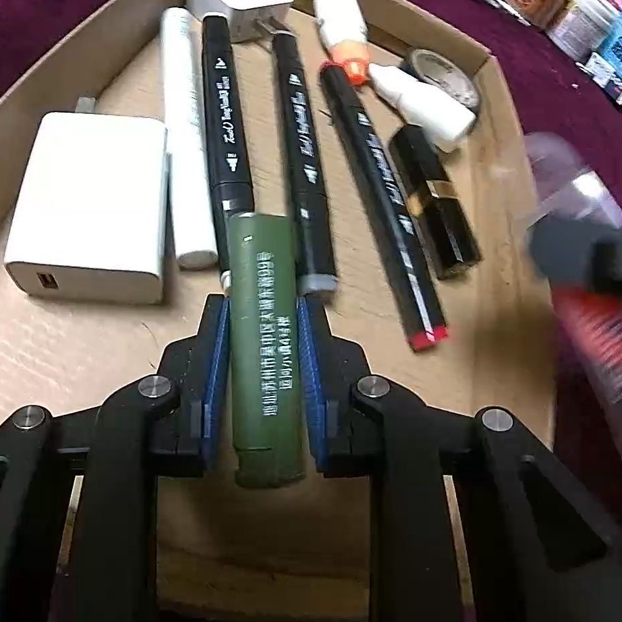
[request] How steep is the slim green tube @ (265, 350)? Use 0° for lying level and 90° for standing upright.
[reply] 4 deg
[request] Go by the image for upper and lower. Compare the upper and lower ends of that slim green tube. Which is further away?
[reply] upper
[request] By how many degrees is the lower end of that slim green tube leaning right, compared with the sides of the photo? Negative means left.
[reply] 2
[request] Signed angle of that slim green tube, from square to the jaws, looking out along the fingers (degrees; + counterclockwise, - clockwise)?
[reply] 2
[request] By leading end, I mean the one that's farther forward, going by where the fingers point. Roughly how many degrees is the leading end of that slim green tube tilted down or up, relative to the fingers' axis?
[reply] 46 deg up
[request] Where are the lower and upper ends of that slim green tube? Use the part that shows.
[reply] (270, 487) and (260, 212)
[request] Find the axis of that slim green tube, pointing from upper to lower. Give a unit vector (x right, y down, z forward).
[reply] (0.08, 0.97, -0.23)
